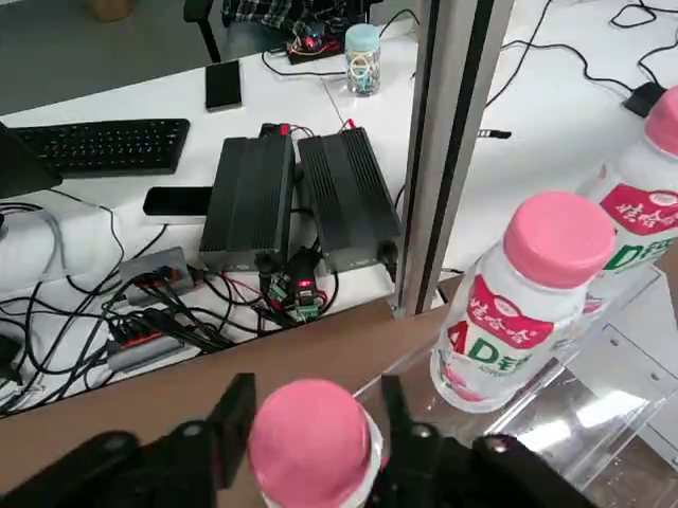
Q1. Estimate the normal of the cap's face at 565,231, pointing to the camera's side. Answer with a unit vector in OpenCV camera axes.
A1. x=-0.07, y=-0.50, z=-0.86

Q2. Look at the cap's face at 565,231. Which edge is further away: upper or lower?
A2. The upper edge.

